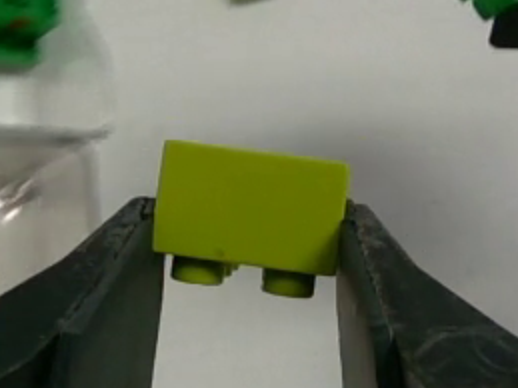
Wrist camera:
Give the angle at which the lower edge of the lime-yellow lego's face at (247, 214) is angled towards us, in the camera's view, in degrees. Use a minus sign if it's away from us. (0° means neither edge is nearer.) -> -3
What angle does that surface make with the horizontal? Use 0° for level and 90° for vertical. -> 39°.
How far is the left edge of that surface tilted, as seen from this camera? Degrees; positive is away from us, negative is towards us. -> 3
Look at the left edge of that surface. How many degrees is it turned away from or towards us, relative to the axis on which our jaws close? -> 0°.
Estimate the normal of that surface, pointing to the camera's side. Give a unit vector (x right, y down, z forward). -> [-0.03, 0.03, -1.00]
